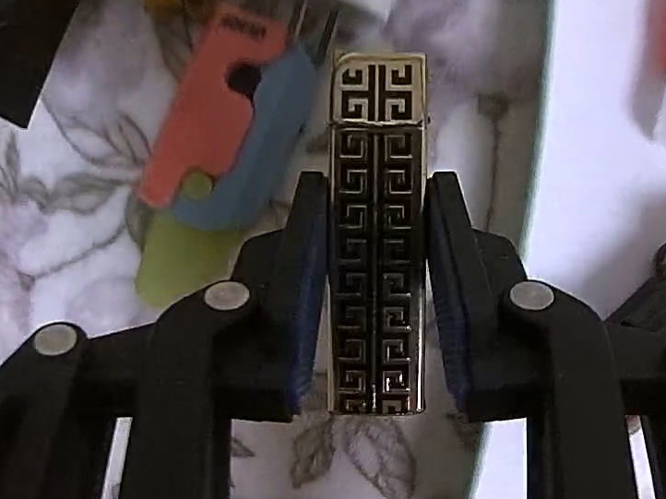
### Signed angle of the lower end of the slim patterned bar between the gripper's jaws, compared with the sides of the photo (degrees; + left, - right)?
2

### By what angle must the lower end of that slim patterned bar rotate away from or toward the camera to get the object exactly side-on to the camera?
turn it toward the camera by 9°

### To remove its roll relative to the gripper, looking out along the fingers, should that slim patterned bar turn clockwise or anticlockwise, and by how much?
turn it anticlockwise by 2°

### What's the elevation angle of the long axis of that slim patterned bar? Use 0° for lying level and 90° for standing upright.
7°

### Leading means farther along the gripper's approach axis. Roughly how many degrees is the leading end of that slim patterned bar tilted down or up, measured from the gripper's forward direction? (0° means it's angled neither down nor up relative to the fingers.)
up by 63°

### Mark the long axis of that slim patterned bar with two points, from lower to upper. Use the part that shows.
372,414 and 385,53

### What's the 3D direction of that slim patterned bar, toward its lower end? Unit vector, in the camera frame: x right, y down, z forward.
[-0.04, 0.99, 0.16]

